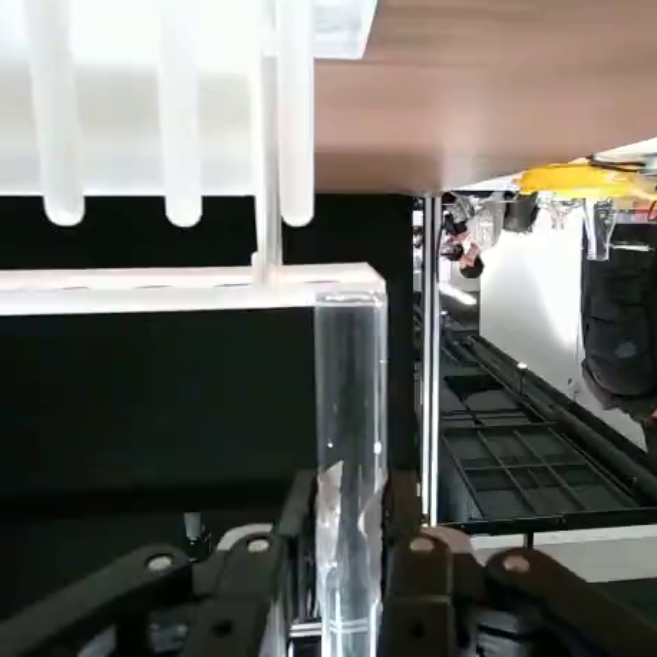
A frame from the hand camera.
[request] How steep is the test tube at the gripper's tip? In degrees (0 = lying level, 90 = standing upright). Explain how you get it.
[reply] Ends: upper [348, 293]; lower [348, 655]
Axis, lower to upper (right, down, forward): (0.00, -0.99, -0.13)
Up: (0.03, 0.98, 0.17)
Result: 87 degrees
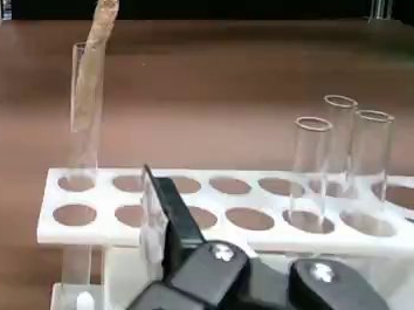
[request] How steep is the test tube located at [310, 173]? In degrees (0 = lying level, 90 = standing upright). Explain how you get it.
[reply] Ends: upper [314, 117]; lower [306, 231]
Axis, lower to upper (right, down, forward): (-0.03, -0.70, -0.72)
Up: (0.08, -0.90, -0.43)
Result: 69 degrees
